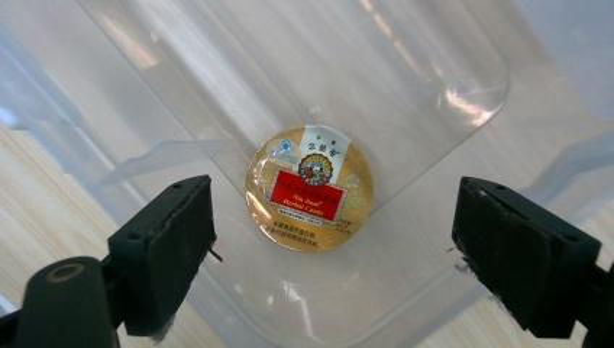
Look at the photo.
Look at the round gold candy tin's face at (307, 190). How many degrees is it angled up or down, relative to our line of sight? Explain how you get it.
Normal (right, down, forward): [-0.01, 0.14, -0.99]
Result: 11 degrees down
